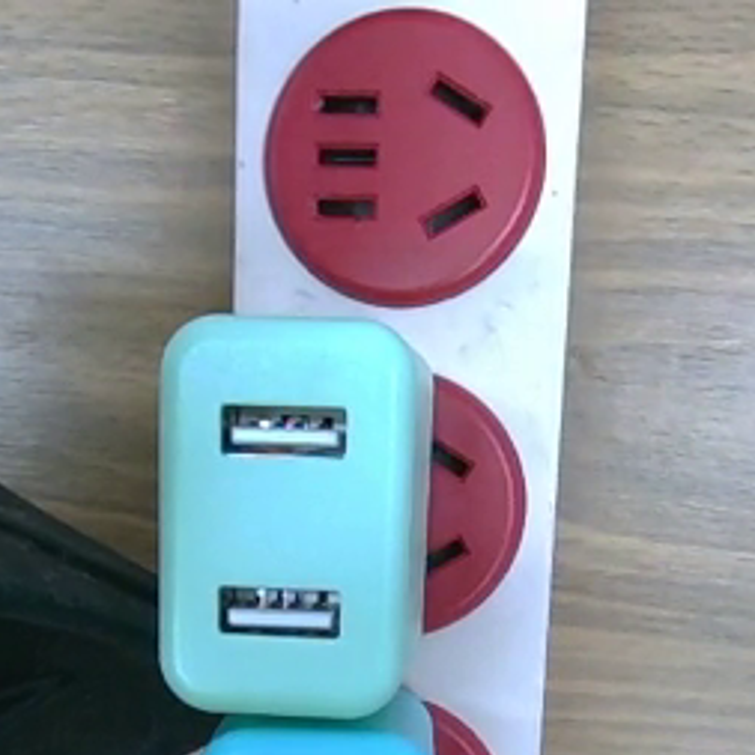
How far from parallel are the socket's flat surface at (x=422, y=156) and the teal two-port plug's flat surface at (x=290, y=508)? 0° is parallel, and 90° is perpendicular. 3°
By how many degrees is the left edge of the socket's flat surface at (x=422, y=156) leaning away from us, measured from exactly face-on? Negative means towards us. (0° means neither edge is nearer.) 5
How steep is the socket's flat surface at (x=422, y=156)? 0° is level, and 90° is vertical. 1°
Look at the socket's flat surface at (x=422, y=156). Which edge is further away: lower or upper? upper
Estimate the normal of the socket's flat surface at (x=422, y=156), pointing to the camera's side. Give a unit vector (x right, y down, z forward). [-0.11, -0.08, -0.99]
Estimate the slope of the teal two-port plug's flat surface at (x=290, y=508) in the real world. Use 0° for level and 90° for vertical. 4°
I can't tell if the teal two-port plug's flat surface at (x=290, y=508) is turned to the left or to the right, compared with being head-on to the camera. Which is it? left
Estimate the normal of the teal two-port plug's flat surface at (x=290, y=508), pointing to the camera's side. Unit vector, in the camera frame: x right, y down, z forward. [-0.07, -0.11, -0.99]
